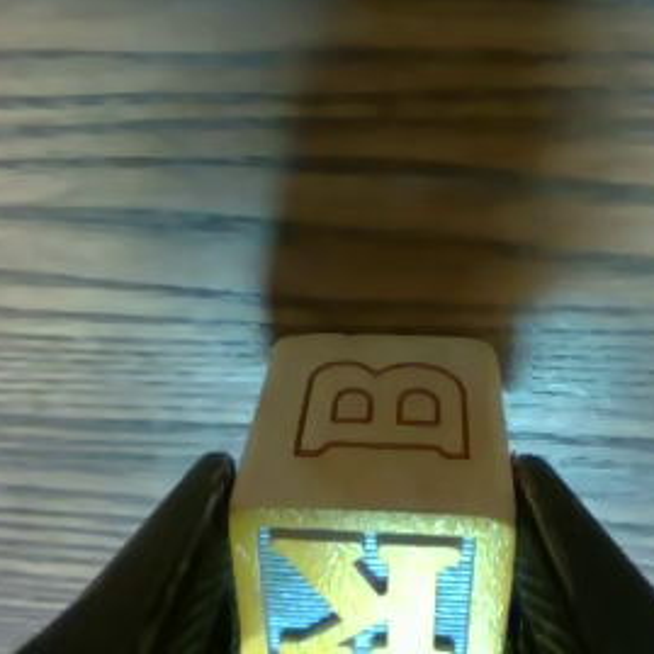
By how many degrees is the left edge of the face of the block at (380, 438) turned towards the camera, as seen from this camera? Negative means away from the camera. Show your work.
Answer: Normal (right, down, forward): x=-0.05, y=-0.79, z=-0.61
Result: -1
